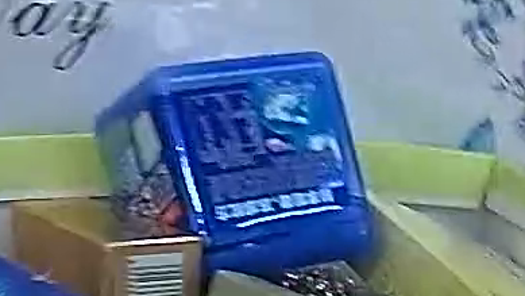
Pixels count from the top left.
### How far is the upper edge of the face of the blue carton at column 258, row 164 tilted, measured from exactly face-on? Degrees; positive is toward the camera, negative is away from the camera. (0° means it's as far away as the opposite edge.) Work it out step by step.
Normal (right, down, forward): [0.43, -0.22, -0.88]
Result: -13

